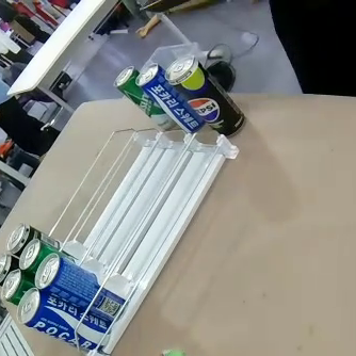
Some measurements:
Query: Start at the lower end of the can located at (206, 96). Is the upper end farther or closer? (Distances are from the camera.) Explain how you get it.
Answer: Ends: upper (174, 61); lower (236, 132)
Axis, lower to upper (right, down, forward): [-0.61, -0.58, -0.55]
Result: Closer.
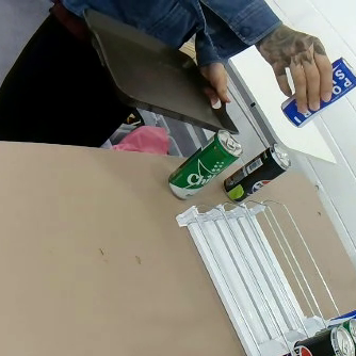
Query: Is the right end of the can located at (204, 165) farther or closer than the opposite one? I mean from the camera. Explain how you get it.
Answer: Ends: right (236, 139); left (173, 192)
Axis, left to right (right, down, forward): [0.61, -0.55, -0.57]
Result: Closer.
